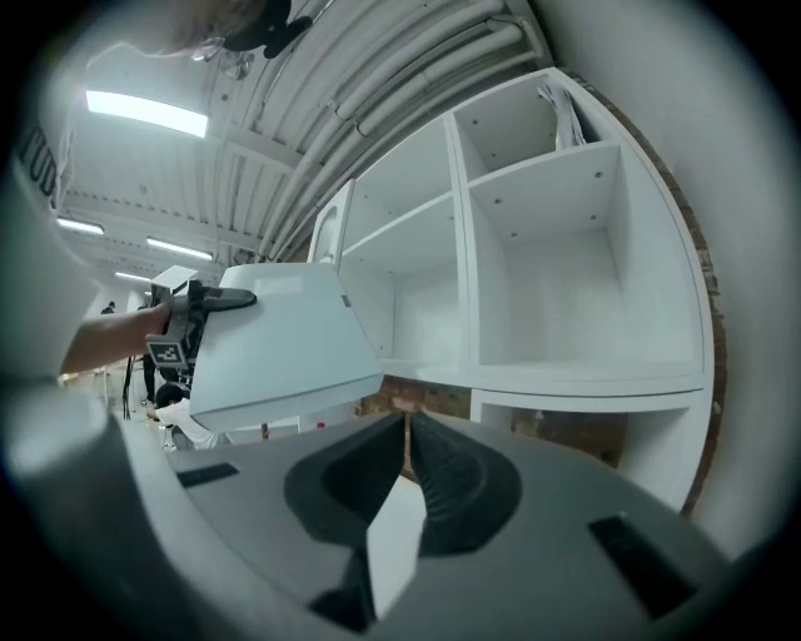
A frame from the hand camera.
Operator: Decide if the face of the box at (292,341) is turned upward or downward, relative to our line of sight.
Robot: Up
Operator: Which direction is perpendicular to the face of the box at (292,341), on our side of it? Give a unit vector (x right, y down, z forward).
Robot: x=0.31, y=-0.72, z=-0.62
